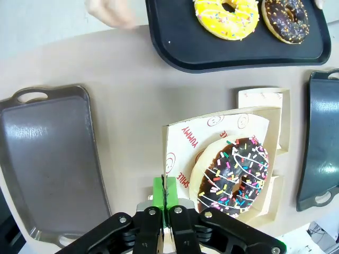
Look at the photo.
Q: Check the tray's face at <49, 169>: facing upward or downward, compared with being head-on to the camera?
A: down
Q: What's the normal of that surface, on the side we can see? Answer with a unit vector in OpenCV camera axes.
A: x=0.07, y=0.18, z=-0.98
